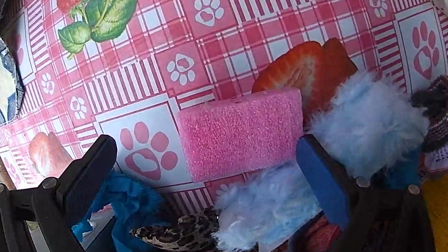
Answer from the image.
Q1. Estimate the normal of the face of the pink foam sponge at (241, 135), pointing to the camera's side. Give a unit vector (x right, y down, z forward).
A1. x=0.00, y=0.32, z=-0.95

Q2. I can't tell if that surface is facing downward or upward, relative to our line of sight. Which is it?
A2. down

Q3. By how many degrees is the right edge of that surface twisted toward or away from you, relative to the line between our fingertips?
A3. toward by 6°

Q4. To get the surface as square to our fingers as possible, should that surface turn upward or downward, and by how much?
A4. turn it down by 10°

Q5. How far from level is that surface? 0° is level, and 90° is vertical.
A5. 3°

